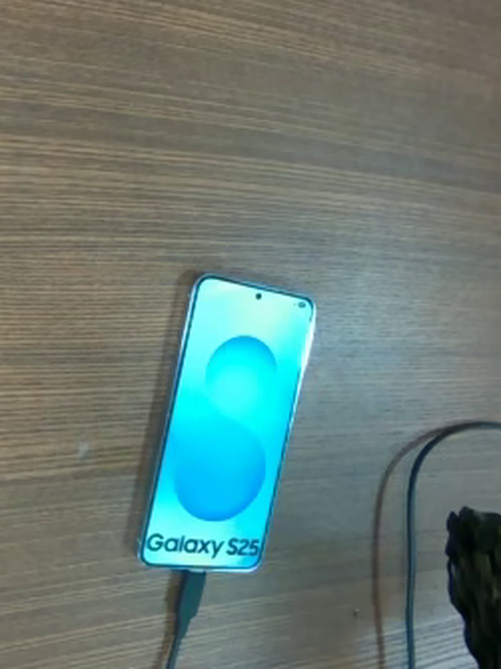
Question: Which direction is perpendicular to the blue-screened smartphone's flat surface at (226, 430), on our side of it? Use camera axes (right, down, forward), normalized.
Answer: [0.47, 0.12, -0.88]

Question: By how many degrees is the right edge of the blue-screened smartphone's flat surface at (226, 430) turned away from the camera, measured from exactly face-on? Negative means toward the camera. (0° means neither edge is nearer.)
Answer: 27

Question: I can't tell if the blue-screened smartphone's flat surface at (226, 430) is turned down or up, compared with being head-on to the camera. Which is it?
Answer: Down

